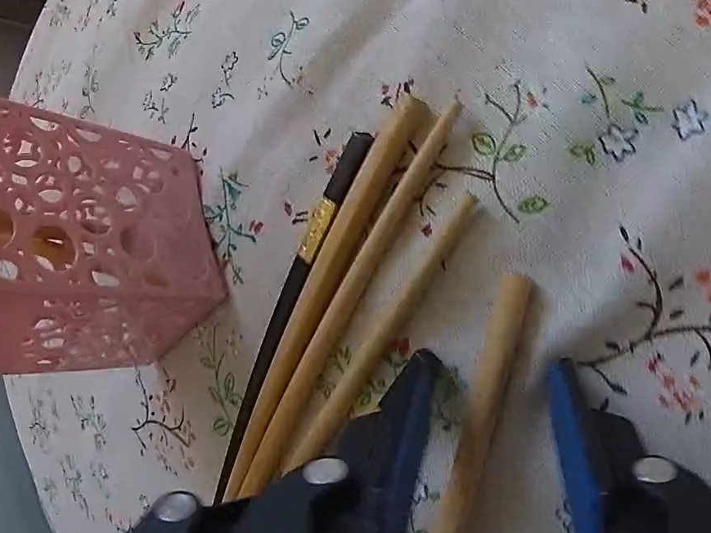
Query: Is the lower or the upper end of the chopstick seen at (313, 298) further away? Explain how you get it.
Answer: Ends: lower (227, 501); upper (418, 101)
Axis, upper to lower (right, down, forward): x=-0.44, y=0.84, z=0.31
Result: lower
